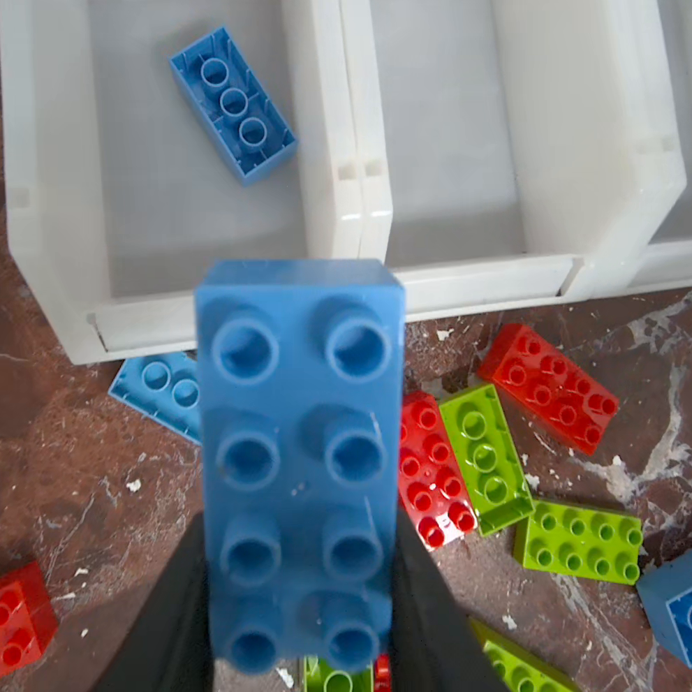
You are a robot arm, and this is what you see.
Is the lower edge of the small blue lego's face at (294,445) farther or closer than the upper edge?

Farther

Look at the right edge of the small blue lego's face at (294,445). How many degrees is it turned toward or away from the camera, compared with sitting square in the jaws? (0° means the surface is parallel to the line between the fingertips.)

Away by 3 degrees

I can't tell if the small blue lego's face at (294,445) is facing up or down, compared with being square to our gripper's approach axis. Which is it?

Up

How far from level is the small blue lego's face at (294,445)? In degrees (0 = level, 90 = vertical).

15 degrees

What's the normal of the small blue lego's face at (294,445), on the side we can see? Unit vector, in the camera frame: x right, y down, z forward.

[0.16, 0.32, -0.93]

